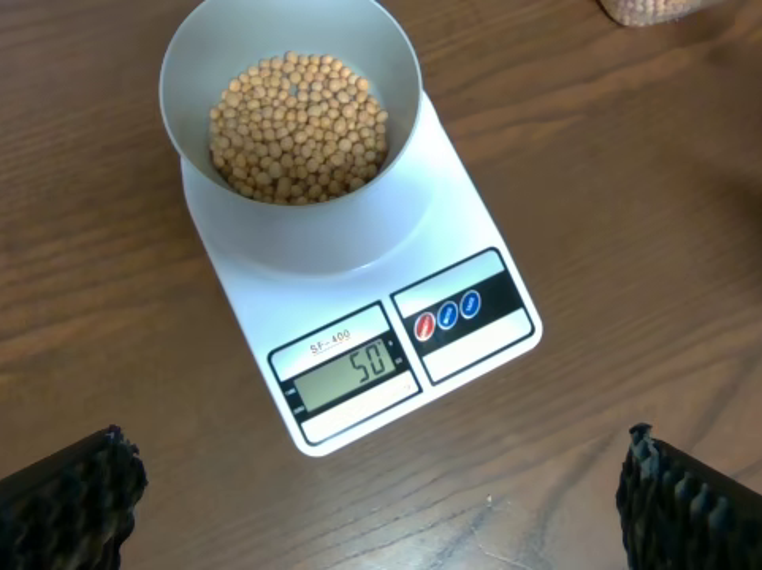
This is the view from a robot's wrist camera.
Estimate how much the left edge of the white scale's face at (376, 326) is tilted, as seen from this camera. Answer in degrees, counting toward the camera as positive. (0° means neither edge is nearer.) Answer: 7
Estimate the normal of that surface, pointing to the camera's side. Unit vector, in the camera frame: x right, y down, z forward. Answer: x=0.13, y=-0.09, z=-0.99
